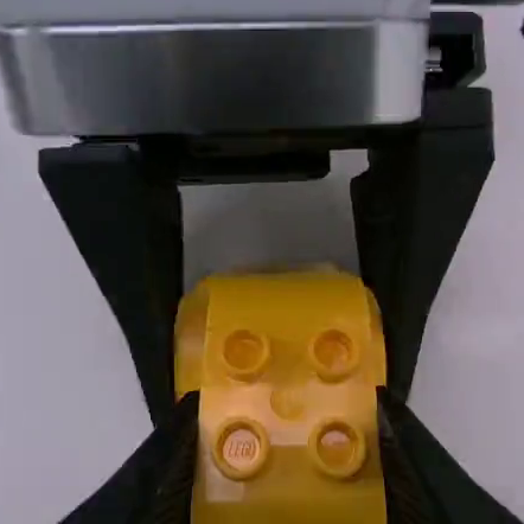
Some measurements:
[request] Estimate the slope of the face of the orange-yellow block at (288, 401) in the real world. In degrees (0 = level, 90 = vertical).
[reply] 4°
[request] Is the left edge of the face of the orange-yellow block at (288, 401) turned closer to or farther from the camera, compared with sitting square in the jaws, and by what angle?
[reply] 2° closer
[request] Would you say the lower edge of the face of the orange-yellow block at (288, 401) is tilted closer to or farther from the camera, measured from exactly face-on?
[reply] Closer
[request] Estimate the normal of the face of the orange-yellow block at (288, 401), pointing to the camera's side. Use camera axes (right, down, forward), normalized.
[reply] [-0.02, -0.43, -0.90]
